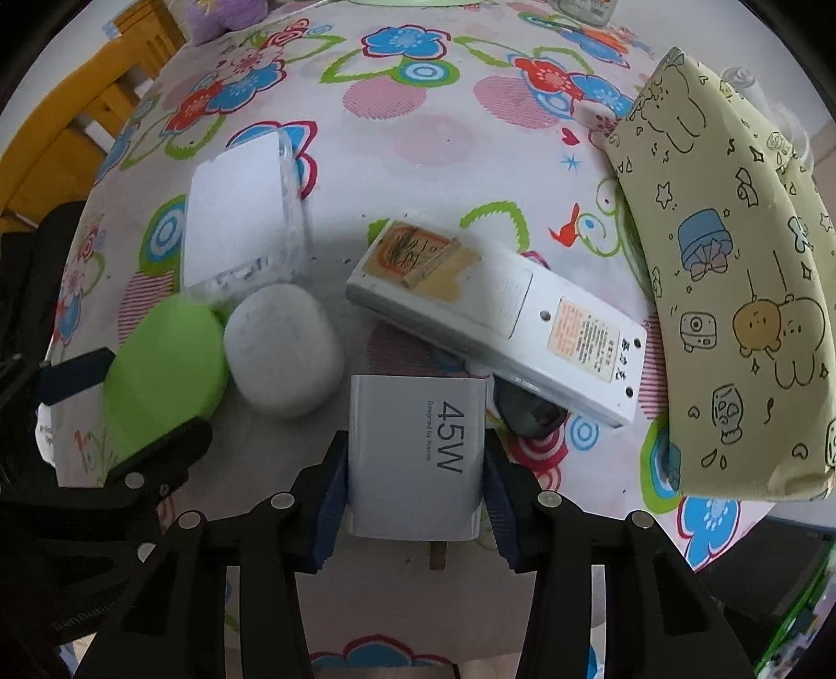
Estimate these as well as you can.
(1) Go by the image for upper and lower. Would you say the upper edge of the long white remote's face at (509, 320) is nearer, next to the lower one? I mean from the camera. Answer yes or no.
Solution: no
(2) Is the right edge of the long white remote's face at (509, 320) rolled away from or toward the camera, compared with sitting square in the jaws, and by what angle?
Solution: 3° away
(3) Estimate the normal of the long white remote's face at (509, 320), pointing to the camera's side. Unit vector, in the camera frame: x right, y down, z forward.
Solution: x=0.06, y=-0.33, z=-0.94
